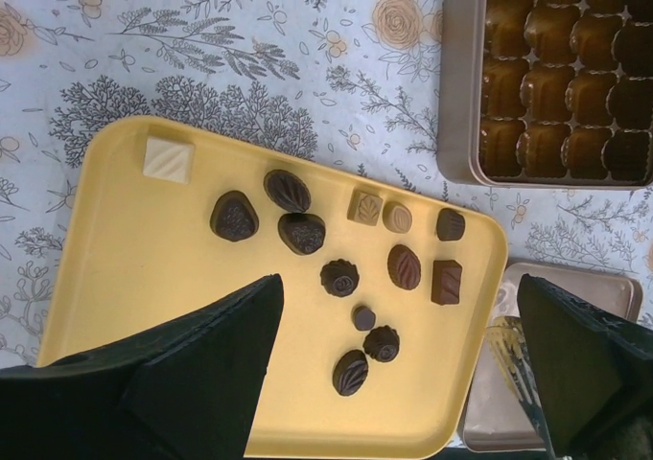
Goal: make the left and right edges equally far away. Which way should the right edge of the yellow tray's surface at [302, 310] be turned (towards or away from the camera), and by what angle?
Turn it 8 deg towards the camera

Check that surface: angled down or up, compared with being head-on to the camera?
Down

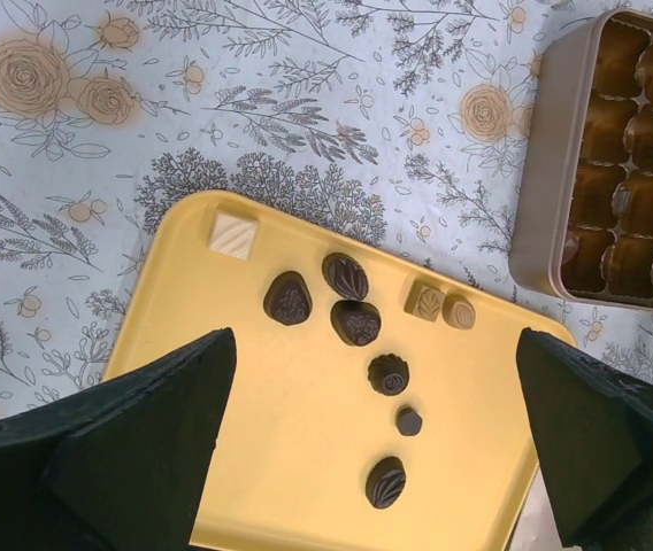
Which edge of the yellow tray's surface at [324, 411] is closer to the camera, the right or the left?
Left

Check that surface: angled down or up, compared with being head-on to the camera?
Down

